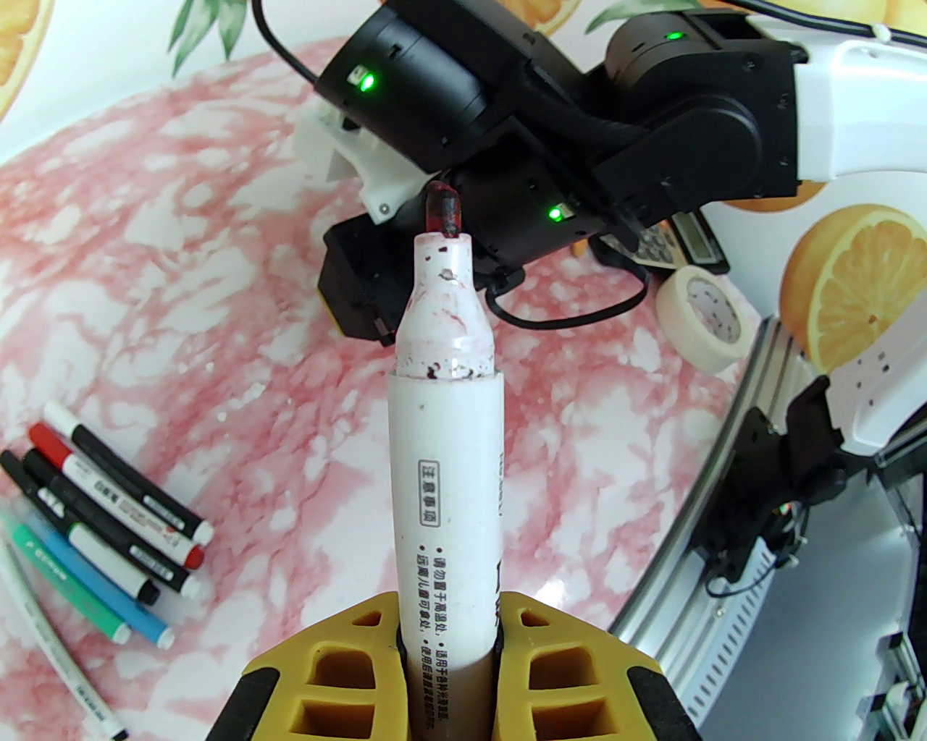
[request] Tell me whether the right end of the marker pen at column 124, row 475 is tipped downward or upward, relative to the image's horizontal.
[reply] down
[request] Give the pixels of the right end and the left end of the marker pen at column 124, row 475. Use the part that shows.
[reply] column 210, row 540 and column 46, row 403
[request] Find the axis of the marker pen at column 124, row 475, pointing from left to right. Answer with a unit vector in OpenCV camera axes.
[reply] (0.87, 0.49, 0.06)
